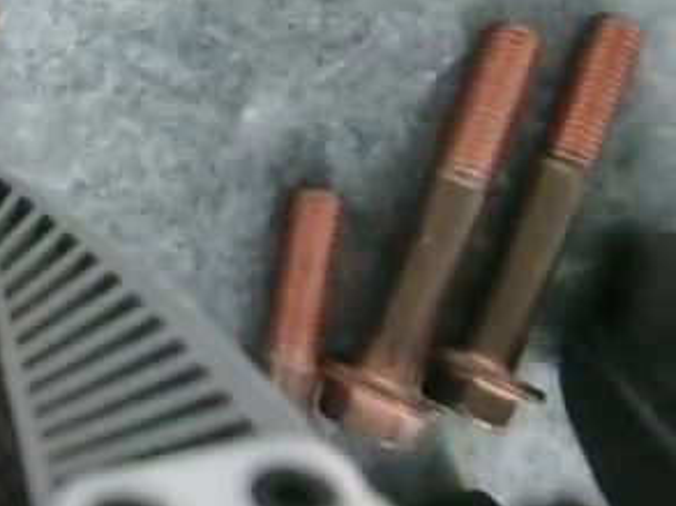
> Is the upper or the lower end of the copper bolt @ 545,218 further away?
Upper.
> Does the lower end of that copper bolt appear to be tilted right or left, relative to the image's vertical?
Left.
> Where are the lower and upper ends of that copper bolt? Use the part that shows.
471,417 and 619,17
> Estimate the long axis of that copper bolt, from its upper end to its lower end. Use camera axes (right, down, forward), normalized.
(-0.37, 0.92, -0.07)
